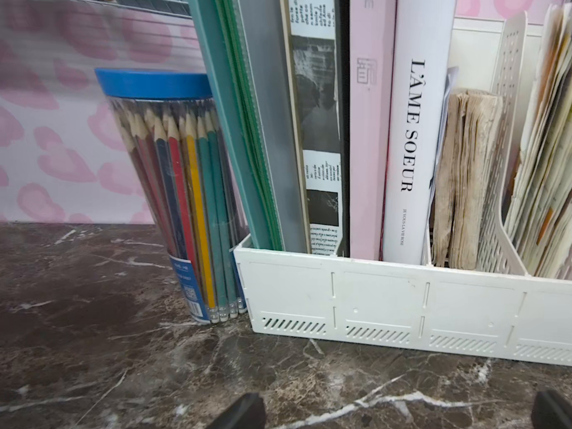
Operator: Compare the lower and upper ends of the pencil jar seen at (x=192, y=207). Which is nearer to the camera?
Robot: the upper end
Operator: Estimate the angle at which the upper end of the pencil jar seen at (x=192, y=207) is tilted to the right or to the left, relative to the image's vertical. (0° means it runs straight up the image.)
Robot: 14 degrees to the left
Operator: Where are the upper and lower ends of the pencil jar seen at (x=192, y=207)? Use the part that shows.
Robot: (x=158, y=71) and (x=221, y=322)
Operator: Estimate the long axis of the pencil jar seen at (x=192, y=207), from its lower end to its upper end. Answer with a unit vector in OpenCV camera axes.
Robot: [-0.06, -0.92, -0.39]
